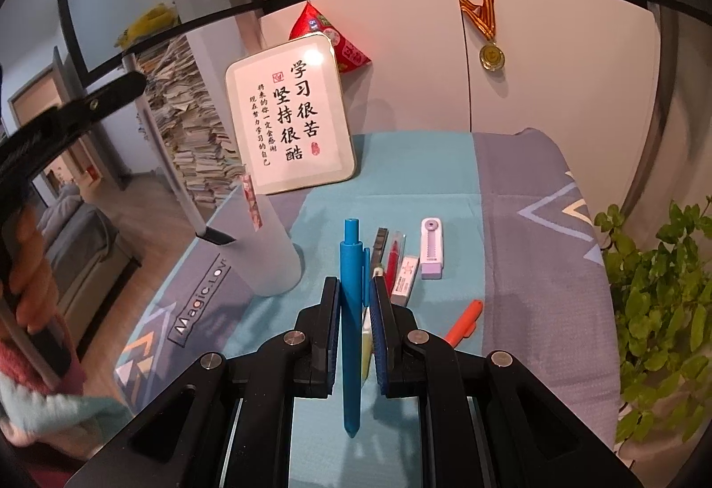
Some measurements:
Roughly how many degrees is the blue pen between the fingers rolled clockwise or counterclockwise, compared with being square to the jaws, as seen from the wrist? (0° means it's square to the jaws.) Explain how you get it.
Ends: upper (351,218); lower (351,437)
Axis, lower to upper (right, down, forward): (0.00, -0.97, -0.24)
Fingers: (-0.01, -0.36, 0.93)
Result: 0 degrees.
